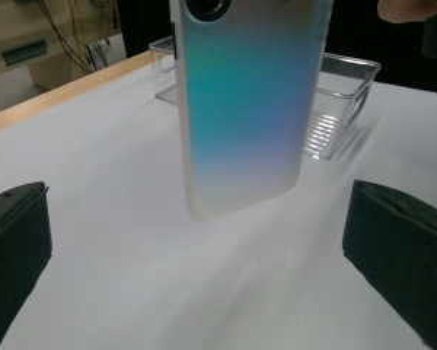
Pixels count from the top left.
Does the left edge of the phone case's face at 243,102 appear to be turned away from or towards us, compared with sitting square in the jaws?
Towards us
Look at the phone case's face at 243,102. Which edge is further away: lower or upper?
The lower edge
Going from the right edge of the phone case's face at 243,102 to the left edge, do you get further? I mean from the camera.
No
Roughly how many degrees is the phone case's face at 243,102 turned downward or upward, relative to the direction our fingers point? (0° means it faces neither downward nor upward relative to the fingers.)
Downward by 17 degrees
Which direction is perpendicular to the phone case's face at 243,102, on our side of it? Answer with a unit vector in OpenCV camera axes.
[0.45, 0.54, -0.71]
